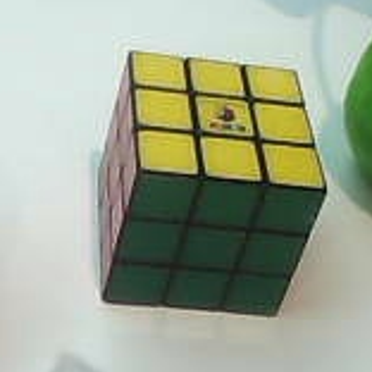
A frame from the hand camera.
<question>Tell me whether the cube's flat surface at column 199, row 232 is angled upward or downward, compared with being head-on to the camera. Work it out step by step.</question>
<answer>Normal (right, down, forward): [0.11, 0.69, -0.72]
Result: Down</answer>
